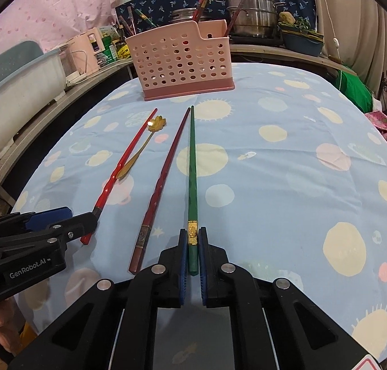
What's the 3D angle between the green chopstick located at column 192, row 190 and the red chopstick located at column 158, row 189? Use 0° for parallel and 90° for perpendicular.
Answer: 10°
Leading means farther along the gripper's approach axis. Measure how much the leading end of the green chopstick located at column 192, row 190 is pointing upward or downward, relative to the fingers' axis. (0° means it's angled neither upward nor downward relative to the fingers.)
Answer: 36° up
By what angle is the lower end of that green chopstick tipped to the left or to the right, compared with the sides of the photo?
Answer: 0°
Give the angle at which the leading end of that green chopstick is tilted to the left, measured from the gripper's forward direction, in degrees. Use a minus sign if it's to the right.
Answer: 1
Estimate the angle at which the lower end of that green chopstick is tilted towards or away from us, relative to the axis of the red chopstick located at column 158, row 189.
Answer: 3° towards
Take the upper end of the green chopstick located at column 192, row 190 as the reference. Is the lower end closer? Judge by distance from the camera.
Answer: Yes
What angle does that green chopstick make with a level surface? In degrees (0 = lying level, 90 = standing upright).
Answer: 2°
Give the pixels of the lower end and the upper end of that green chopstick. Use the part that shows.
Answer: column 193, row 275 and column 192, row 106
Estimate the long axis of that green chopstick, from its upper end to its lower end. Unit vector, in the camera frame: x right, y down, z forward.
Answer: x=0.01, y=0.75, z=-0.66
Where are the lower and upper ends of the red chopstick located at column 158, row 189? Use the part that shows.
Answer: column 133, row 274 and column 189, row 107
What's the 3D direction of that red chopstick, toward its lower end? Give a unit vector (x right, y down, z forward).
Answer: x=-0.16, y=0.77, z=-0.62
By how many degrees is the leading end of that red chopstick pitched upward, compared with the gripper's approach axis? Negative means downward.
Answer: 38
